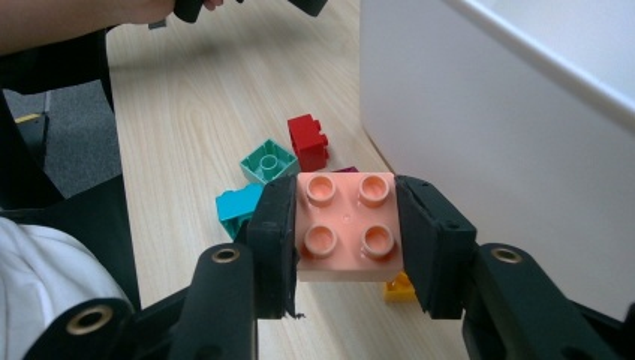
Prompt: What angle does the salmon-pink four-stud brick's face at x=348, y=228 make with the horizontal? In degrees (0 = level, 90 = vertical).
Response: 9 deg.

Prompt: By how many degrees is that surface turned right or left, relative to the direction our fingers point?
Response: Left by 2 deg.

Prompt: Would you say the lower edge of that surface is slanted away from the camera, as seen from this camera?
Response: No.

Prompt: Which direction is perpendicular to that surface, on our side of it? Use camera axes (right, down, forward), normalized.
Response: [-0.02, -0.43, -0.90]

